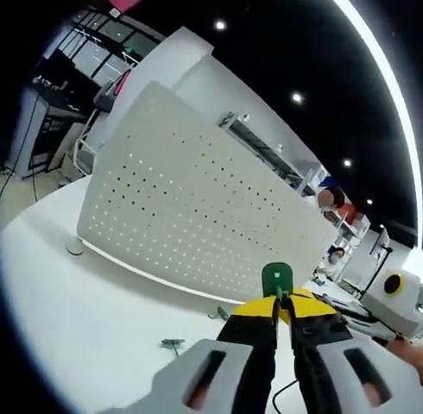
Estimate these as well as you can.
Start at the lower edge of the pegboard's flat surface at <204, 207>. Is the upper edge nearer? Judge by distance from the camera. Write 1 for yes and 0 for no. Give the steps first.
Normal (right, down, forward): (0.20, 0.29, -0.93)
Result: 1

